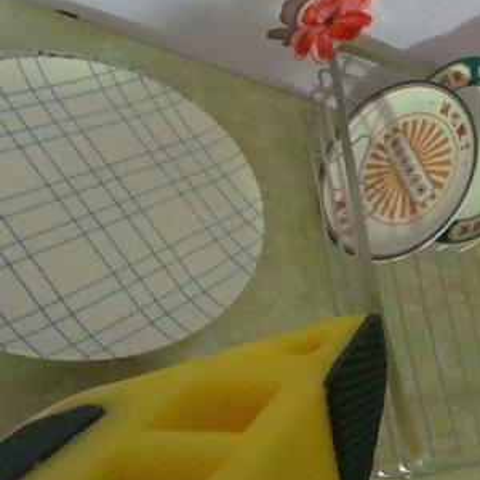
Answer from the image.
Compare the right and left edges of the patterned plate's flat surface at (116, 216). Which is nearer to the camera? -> The left edge
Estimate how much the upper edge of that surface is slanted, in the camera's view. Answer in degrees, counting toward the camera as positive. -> -31
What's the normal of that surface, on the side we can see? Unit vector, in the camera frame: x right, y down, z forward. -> x=0.41, y=-0.47, z=-0.78
